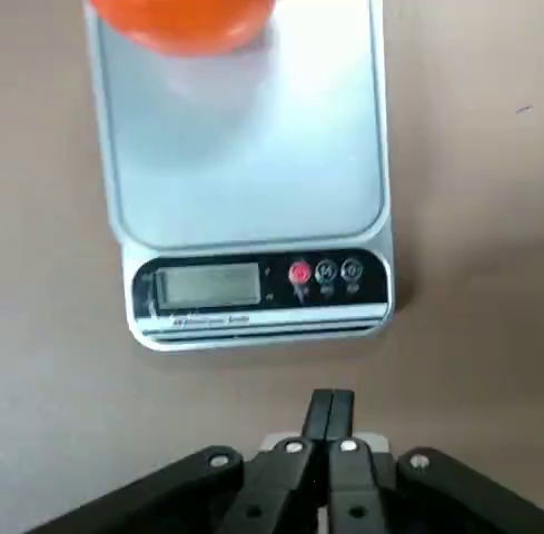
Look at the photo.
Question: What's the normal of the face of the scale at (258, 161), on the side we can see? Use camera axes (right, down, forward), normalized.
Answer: [-0.10, 0.06, -0.99]

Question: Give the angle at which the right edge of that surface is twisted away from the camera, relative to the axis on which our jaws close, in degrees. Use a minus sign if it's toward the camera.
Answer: 7

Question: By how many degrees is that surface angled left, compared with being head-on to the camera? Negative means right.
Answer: 7

